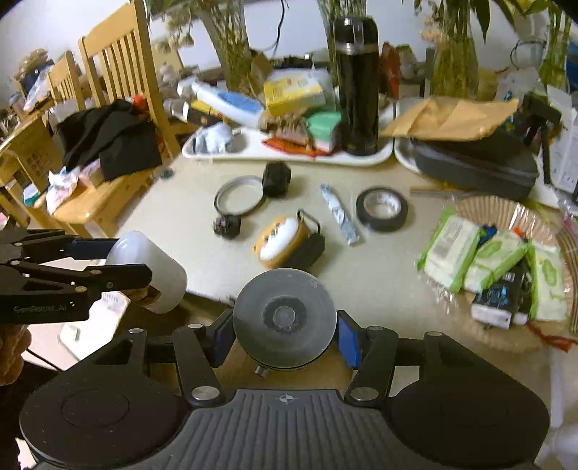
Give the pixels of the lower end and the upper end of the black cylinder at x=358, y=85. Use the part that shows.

x=358, y=155 and x=354, y=16

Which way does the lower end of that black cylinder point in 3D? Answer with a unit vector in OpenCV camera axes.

x=0.16, y=0.58, z=0.80

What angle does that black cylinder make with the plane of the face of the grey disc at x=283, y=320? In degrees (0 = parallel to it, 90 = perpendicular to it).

81 degrees.

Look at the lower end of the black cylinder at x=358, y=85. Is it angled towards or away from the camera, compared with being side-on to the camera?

Away from the camera.

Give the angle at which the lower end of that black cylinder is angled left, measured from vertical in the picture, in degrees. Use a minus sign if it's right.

-2

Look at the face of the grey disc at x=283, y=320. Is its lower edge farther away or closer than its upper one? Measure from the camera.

Closer.

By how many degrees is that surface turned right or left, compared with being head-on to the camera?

Left by 5 degrees.

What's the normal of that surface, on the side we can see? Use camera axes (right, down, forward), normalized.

x=-0.07, y=-0.48, z=-0.87

